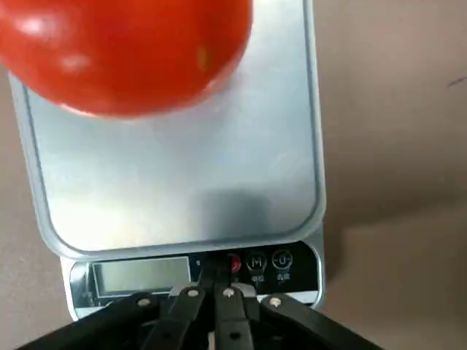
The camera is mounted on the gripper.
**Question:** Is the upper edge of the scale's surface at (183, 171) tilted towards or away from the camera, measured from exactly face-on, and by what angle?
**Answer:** 5 deg towards.

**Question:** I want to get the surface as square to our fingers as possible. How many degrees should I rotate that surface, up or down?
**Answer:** Turn it 1 deg down.

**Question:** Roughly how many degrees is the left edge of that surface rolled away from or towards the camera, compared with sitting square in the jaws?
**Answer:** 2 deg towards.

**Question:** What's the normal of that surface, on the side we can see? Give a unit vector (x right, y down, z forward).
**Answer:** [0.01, 0.10, -1.00]

